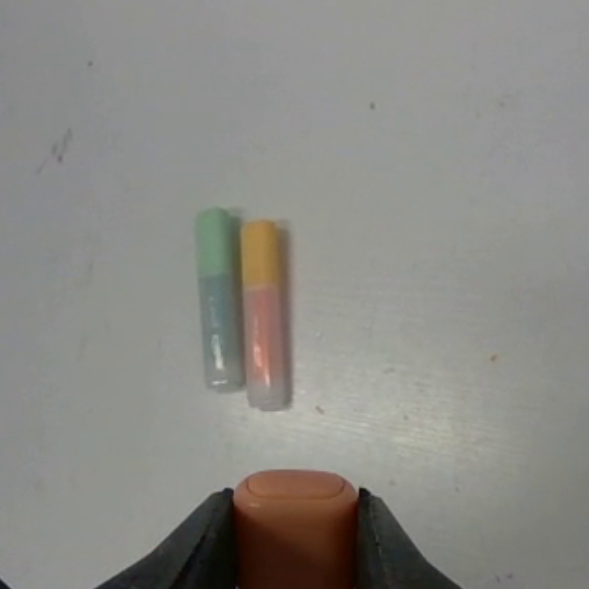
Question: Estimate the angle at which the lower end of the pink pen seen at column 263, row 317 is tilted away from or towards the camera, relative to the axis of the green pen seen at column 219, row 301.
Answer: Away by 1°

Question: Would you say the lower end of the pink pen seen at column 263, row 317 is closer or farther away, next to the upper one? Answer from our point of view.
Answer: Closer

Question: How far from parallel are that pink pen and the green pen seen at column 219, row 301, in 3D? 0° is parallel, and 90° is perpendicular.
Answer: 2°

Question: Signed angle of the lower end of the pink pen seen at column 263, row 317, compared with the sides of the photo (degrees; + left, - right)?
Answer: -3

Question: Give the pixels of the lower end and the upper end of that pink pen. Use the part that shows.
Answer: column 268, row 410 and column 259, row 221

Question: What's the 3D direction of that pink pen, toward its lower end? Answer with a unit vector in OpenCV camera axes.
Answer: [0.05, 0.97, -0.24]

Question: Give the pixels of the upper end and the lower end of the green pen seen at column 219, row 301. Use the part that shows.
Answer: column 213, row 208 and column 225, row 390

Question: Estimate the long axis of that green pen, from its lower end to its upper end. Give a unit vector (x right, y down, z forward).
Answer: [-0.08, -0.96, 0.26]

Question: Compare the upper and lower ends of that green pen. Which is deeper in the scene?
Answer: Upper

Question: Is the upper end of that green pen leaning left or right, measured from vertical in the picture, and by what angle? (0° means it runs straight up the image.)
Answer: Left by 4°

